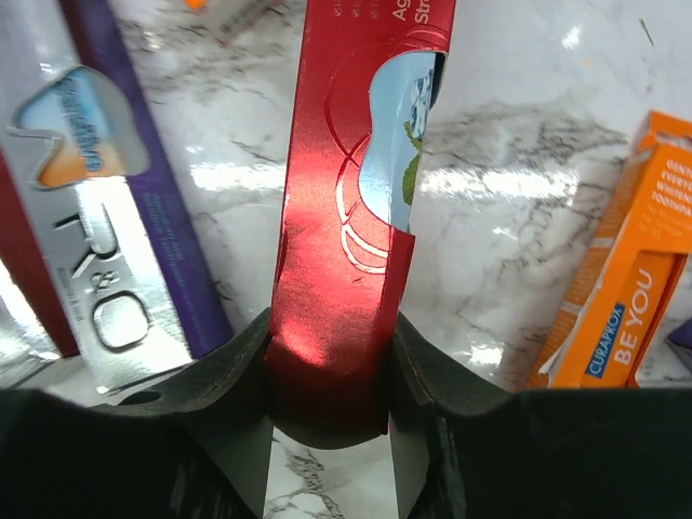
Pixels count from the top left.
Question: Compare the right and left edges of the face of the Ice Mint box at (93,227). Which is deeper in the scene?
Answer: Left

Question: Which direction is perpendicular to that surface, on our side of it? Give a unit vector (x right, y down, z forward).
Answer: [-0.09, 0.04, -0.99]

